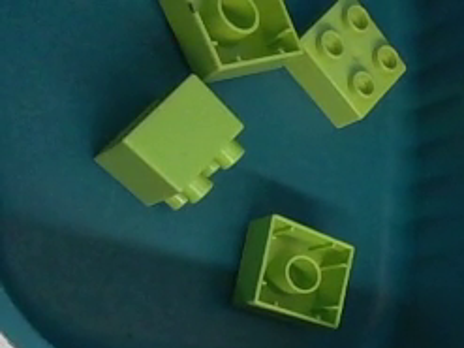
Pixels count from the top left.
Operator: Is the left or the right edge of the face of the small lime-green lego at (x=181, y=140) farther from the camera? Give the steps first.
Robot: Normal (right, down, forward): [0.38, -0.14, -0.91]
Result: Right.
